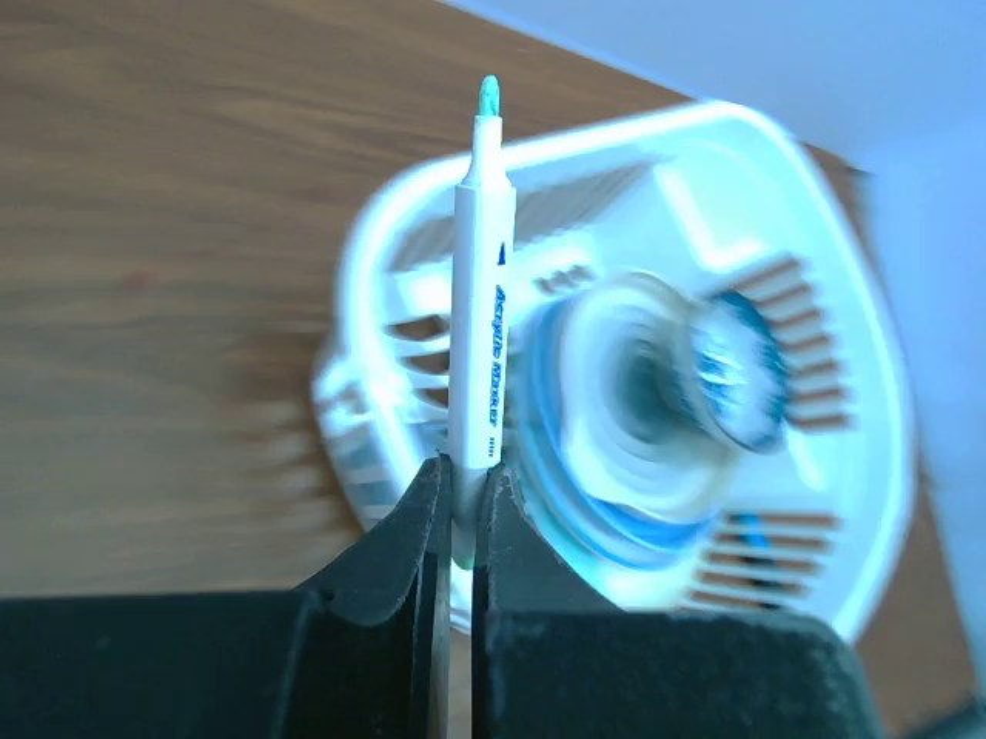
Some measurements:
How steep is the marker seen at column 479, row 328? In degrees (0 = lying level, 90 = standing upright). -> 29 degrees
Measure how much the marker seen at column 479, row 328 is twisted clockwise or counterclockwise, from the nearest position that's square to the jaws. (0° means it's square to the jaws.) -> clockwise by 3 degrees
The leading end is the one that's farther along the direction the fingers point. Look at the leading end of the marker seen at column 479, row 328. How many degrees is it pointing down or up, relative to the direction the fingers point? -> up by 58 degrees
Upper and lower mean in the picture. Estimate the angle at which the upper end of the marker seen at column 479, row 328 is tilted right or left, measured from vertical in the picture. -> right by 3 degrees
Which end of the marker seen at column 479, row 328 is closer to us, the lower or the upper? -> upper
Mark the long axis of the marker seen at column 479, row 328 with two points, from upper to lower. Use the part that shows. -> column 491, row 76 and column 468, row 567
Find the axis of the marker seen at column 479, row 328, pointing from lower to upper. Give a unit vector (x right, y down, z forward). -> x=0.05, y=-0.96, z=-0.27
